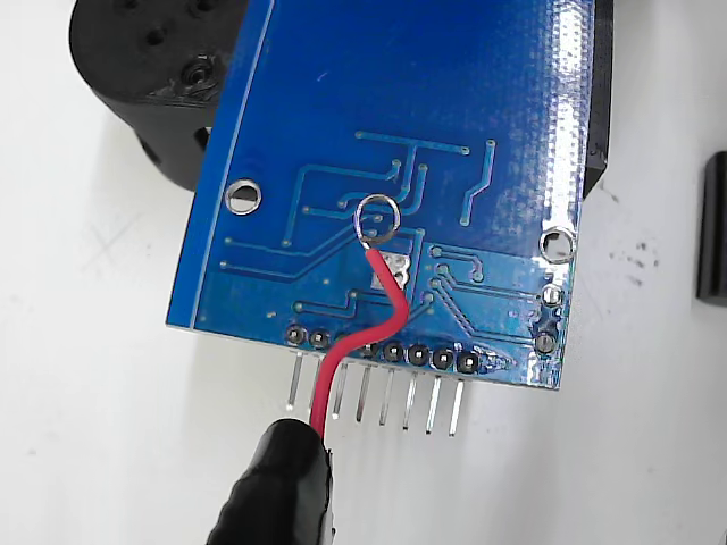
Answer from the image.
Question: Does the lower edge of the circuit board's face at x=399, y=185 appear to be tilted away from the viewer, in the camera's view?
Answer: no

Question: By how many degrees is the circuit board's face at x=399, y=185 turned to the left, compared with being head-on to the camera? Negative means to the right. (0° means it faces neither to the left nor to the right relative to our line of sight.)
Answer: 1

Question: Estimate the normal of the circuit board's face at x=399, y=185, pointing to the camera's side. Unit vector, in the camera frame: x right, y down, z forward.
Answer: x=-0.05, y=-0.23, z=-0.97

